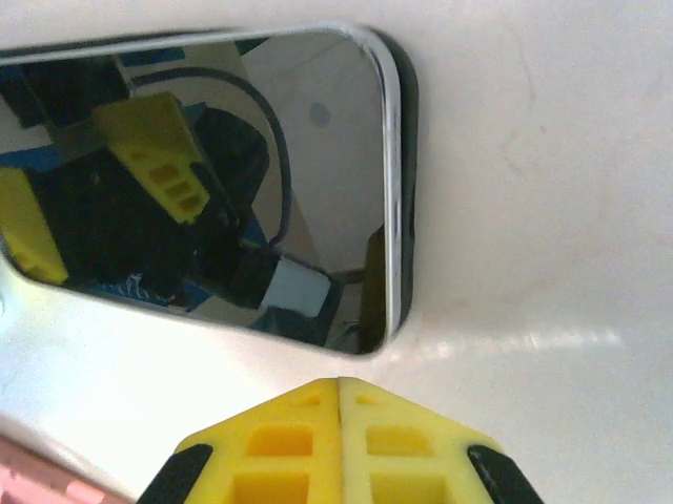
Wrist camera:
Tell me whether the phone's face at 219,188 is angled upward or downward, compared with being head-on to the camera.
downward

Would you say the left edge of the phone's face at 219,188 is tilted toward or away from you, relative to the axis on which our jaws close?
away from me

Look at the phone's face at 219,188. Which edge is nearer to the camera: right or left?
the right edge

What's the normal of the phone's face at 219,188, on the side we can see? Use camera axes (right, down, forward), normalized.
x=-0.39, y=0.36, z=-0.85

